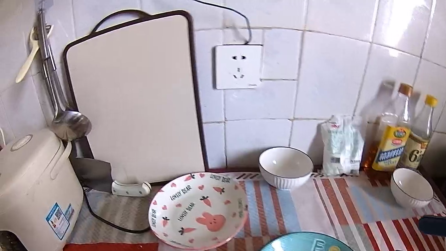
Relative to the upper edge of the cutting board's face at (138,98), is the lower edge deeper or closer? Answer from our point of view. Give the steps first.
Normal (right, down, forward): [0.01, 0.39, -0.92]
Result: deeper
